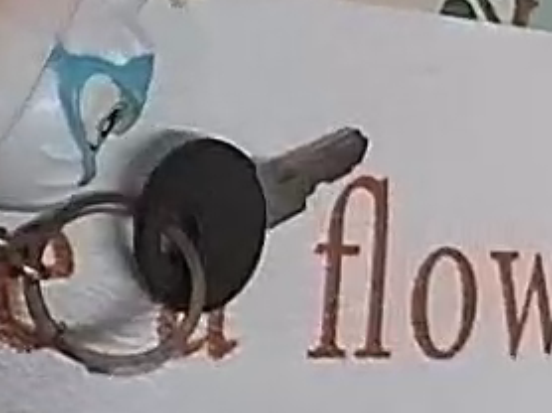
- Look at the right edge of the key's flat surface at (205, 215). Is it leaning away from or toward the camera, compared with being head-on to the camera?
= away
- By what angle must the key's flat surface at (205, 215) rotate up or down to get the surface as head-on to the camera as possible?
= turn it 2 degrees up
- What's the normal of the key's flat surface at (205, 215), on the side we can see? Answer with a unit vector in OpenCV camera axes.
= (0.61, 0.02, -0.80)
